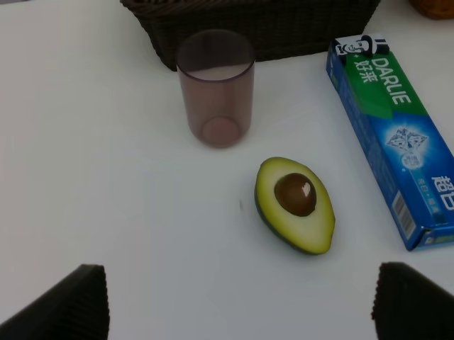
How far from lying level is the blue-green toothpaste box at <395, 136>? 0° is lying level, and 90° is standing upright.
1°
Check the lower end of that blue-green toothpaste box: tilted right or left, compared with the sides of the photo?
Right
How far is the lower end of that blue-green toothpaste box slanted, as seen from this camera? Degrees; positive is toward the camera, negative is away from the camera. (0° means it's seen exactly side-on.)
33
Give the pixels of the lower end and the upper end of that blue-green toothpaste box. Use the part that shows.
<443, 245> and <348, 33>
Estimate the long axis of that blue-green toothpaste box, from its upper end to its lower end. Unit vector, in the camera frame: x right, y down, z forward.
x=0.14, y=0.83, z=-0.54
